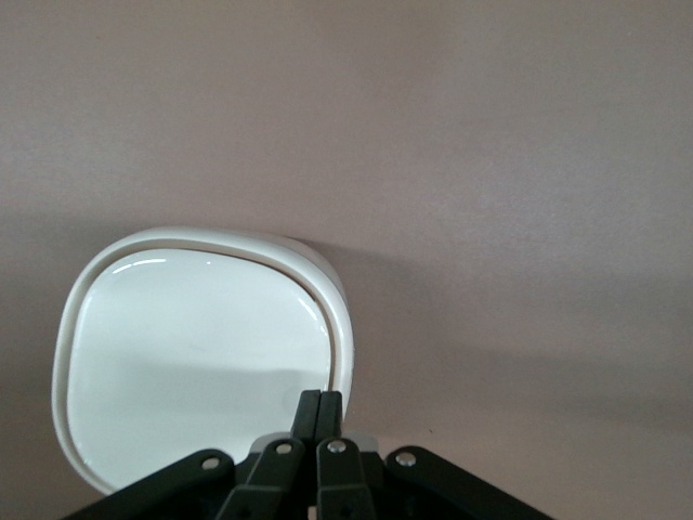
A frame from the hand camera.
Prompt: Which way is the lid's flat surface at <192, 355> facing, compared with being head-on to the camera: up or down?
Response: down

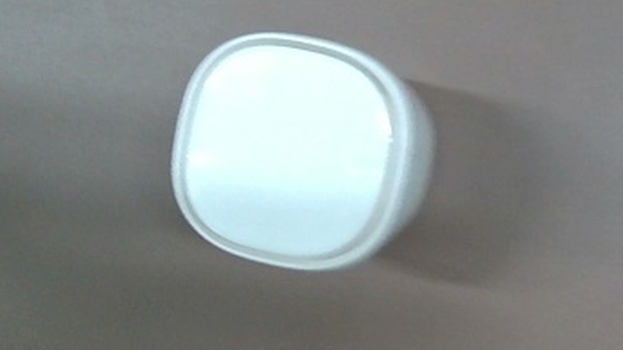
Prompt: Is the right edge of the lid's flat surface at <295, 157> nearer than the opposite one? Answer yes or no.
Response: yes

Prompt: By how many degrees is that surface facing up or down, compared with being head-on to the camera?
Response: down by 2 degrees

